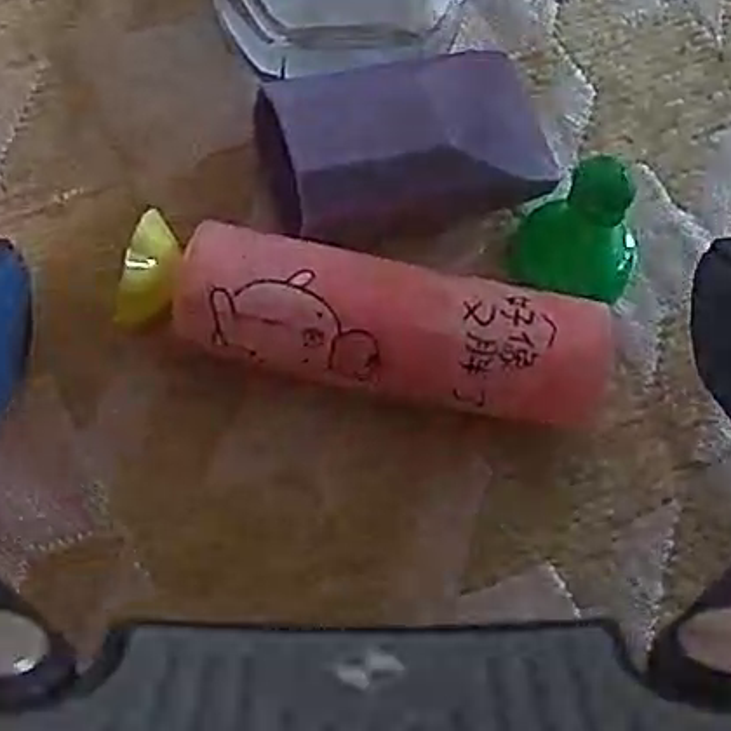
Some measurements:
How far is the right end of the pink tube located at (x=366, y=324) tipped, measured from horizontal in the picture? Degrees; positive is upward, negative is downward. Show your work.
Ends: right (x=612, y=377); left (x=122, y=262)
Result: -13
